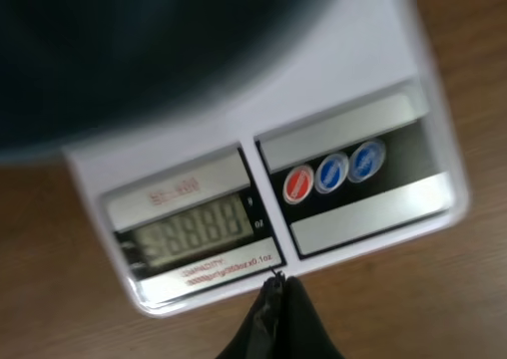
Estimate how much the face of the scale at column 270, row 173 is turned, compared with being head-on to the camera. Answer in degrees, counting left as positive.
7
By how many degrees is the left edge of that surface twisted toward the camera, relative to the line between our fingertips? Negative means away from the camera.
-4
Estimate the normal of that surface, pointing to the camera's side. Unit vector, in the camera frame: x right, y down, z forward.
x=-0.18, y=0.15, z=-0.97
